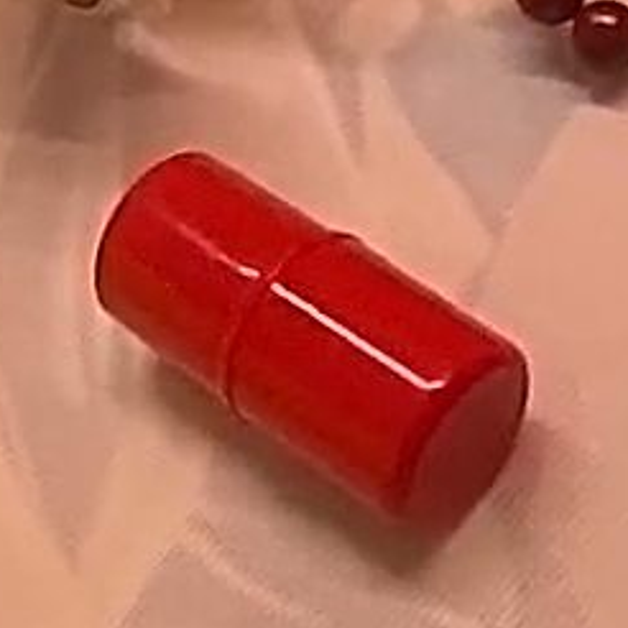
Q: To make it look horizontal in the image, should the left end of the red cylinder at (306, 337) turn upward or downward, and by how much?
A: turn it 35° down
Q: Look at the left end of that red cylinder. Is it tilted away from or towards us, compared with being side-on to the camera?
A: away
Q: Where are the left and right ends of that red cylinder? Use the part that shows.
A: (119, 202) and (497, 469)
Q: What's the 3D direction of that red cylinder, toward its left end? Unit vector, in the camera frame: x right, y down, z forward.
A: [-0.73, -0.50, 0.46]
